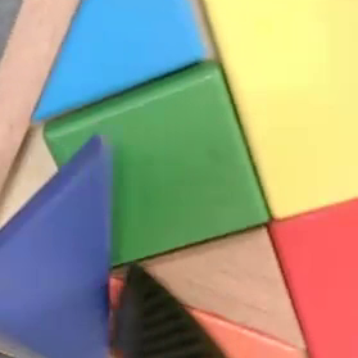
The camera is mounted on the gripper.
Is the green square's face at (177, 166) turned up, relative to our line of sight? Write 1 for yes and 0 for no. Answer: 0
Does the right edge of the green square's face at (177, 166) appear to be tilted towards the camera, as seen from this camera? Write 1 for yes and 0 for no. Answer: 0
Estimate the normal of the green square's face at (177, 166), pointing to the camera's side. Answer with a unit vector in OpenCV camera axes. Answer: x=0.17, y=0.45, z=-0.88
